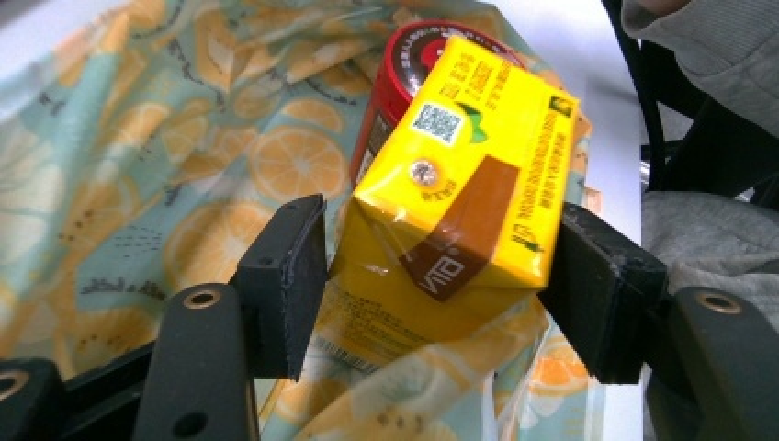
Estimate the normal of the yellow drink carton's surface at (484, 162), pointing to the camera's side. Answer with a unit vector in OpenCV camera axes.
[0.27, -0.47, -0.84]
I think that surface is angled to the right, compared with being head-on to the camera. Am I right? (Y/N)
Y
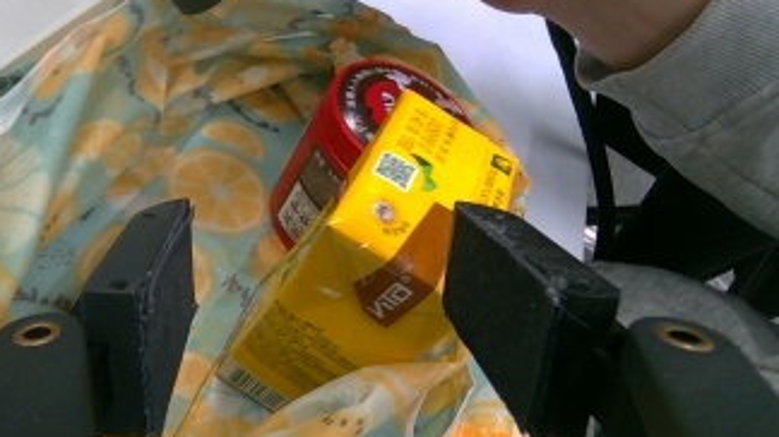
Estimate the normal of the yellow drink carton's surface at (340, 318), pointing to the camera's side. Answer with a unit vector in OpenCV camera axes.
[-0.27, 0.62, -0.74]
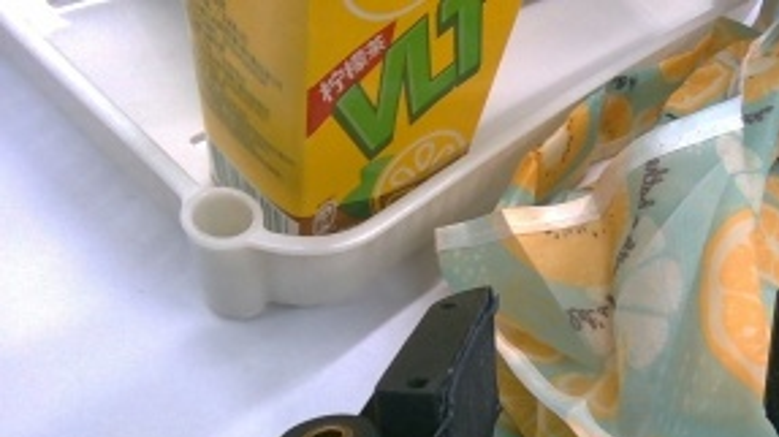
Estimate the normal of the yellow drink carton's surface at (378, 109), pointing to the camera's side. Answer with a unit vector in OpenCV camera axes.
[0.62, 0.66, -0.42]
